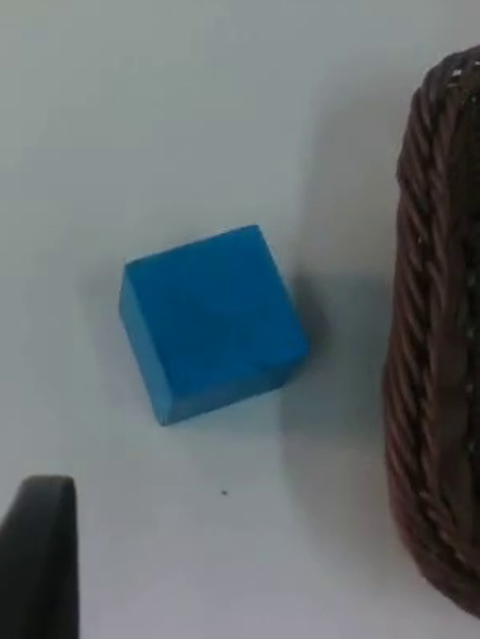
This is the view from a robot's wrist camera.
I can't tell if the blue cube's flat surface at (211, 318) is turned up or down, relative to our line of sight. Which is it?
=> Up
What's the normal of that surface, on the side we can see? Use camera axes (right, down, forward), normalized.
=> [0.14, -0.33, -0.93]
